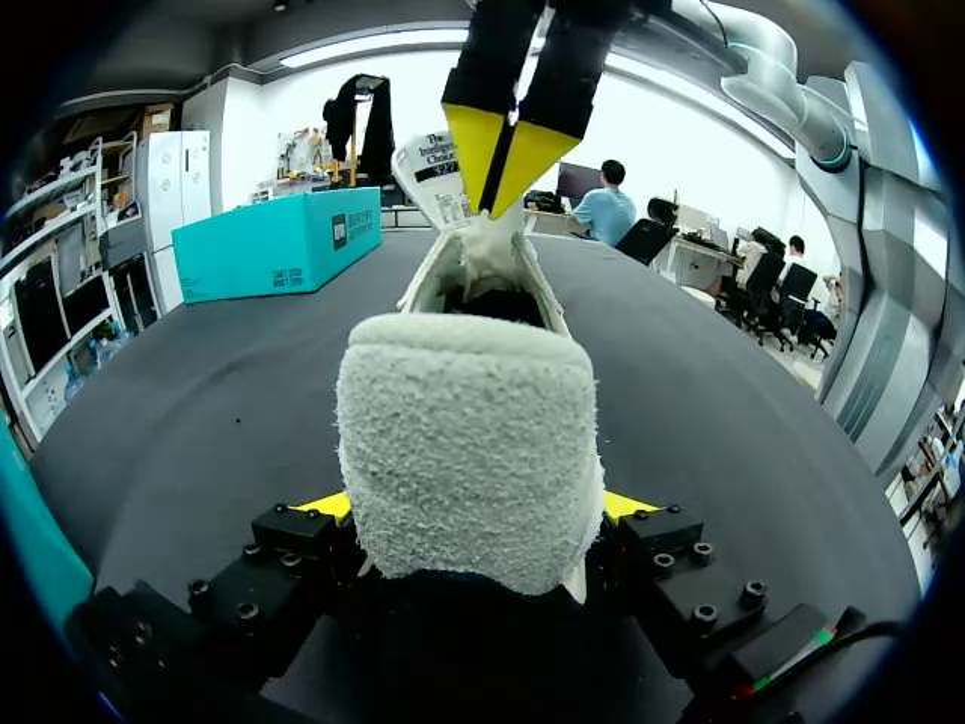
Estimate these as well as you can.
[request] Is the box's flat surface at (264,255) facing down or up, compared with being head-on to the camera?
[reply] down
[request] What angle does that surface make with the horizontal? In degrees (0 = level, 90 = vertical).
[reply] 90 degrees
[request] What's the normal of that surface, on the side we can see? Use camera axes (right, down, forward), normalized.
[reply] (0.03, 0.52, -0.85)
